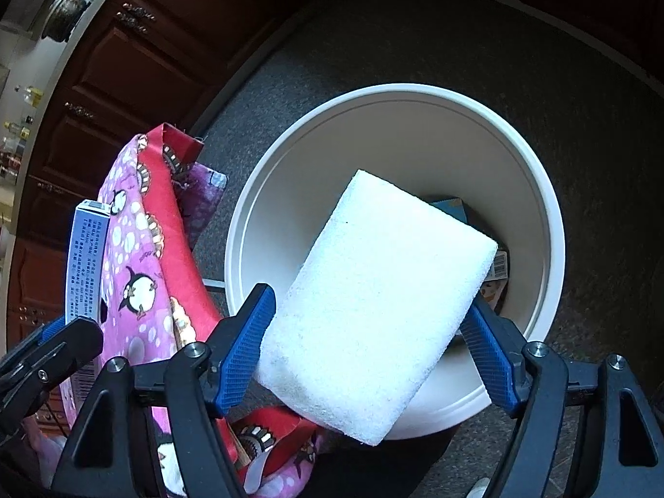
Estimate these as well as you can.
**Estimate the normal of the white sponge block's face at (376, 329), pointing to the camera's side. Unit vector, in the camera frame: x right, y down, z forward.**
[-0.15, -0.10, -0.98]

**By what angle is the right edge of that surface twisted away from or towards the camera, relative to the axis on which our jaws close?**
3 deg towards the camera.

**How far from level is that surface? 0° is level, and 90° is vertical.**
24 deg.

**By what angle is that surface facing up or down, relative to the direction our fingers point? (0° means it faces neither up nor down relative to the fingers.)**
27 deg up.

